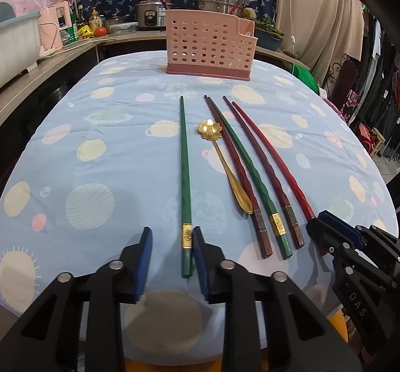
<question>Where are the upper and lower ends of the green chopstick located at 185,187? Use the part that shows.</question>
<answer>181,96 and 187,278</answer>
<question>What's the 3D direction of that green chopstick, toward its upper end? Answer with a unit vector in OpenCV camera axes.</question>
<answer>x=-0.07, y=-0.83, z=0.56</answer>
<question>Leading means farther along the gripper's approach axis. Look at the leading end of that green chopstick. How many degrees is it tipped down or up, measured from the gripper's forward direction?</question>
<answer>Up by 40 degrees</answer>
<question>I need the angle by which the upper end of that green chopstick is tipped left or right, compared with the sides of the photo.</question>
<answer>Left by 2 degrees</answer>
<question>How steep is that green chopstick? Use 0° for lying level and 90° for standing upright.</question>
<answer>0 degrees</answer>
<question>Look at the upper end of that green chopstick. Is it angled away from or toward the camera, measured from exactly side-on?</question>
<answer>Away from the camera</answer>
